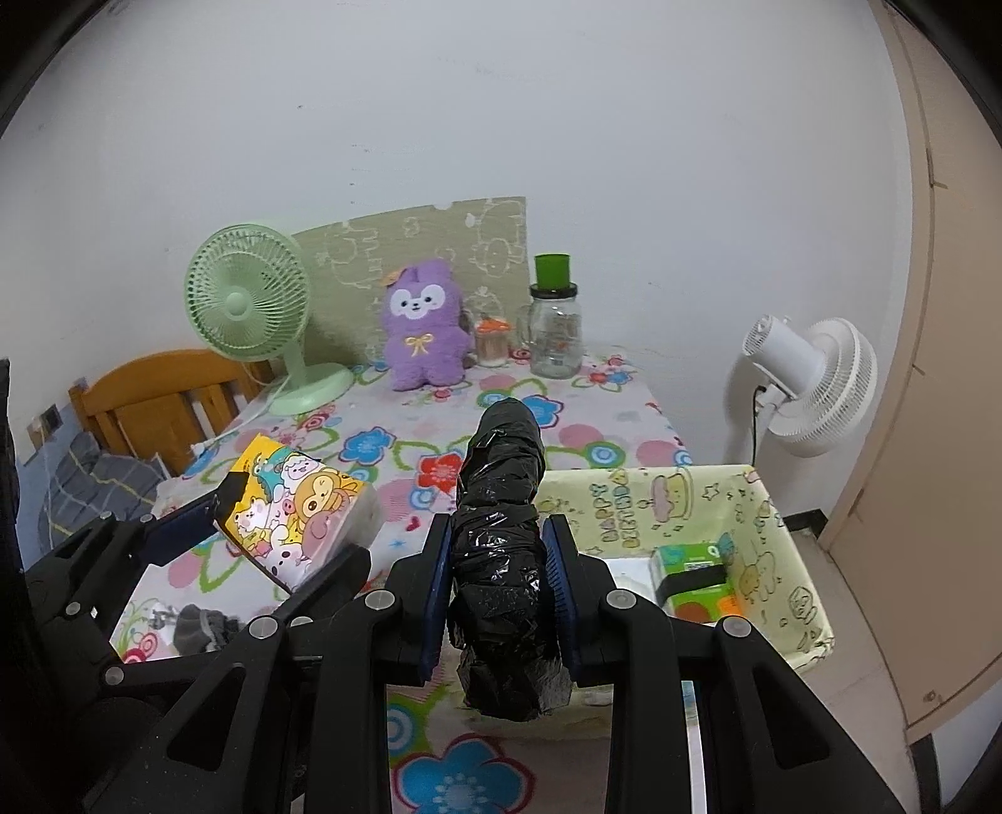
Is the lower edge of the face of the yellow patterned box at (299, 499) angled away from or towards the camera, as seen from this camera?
Towards.
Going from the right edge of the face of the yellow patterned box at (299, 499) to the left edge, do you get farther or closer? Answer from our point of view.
Farther.
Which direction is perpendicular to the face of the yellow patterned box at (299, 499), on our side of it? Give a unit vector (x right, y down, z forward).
(-0.15, -0.57, -0.81)
